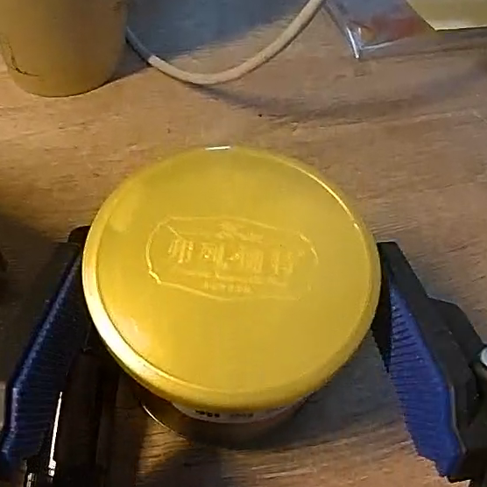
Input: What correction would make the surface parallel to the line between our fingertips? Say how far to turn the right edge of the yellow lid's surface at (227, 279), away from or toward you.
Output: Turn it 2° toward me.
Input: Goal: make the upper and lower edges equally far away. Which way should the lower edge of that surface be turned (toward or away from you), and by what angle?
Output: Turn it 25° away from me.
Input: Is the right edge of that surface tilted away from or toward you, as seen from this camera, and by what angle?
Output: 2° away from me.
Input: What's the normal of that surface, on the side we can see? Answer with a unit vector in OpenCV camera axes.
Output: [0.06, -0.48, -0.88]
